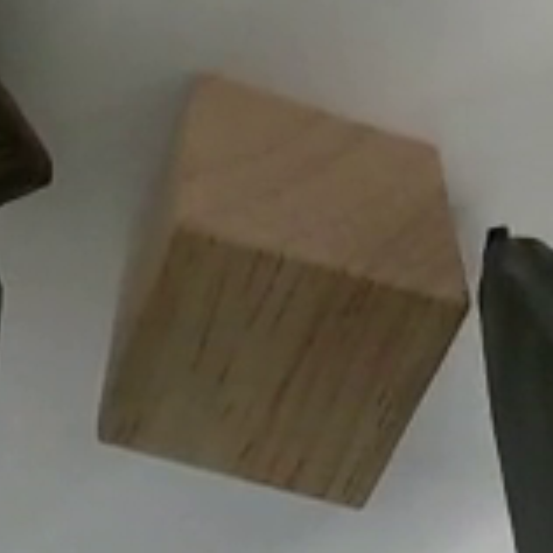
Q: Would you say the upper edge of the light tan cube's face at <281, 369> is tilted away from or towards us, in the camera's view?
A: Towards.
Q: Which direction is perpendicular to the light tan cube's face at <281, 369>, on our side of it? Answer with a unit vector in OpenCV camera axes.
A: (0.00, 0.56, -0.83)
